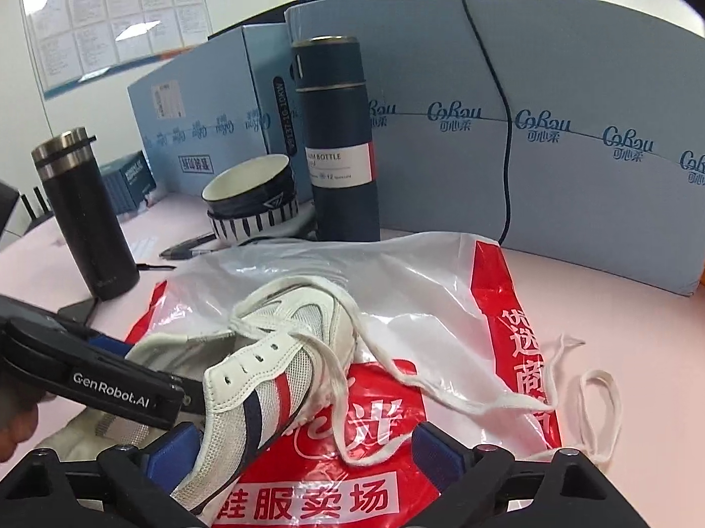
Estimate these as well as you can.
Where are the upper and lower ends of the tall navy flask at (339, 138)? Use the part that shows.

(323, 36) and (353, 242)

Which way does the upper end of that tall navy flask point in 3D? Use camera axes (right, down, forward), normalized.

[-0.09, -0.87, -0.49]

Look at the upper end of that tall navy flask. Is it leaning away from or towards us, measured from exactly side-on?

towards

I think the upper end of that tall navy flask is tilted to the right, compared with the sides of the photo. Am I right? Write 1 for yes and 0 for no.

0

